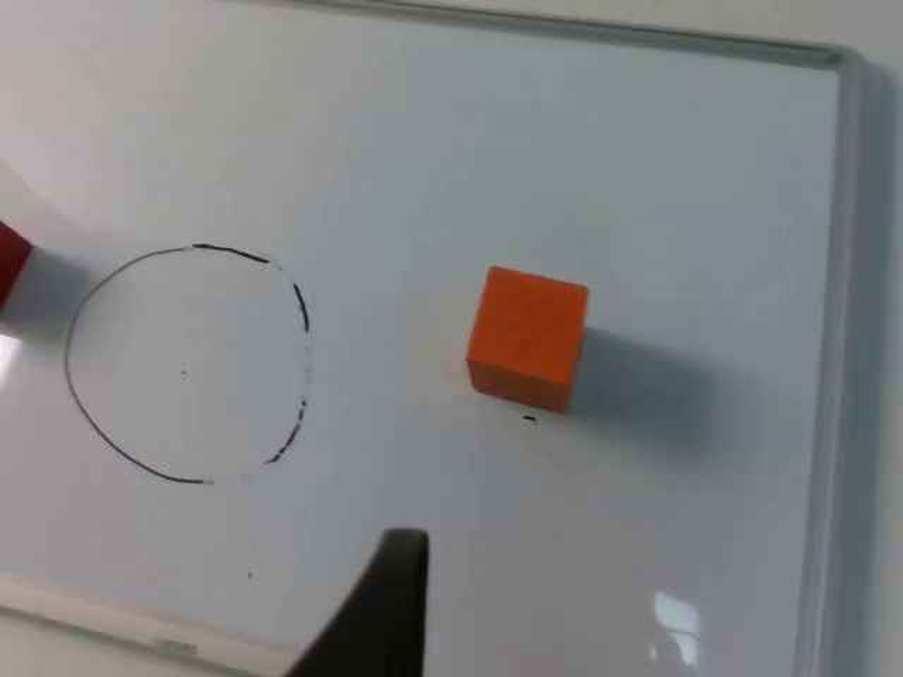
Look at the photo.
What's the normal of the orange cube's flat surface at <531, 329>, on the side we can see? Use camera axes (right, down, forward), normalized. x=-0.11, y=-0.36, z=-0.93
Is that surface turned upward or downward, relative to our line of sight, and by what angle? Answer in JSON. {"direction": "up", "degrees": 22}
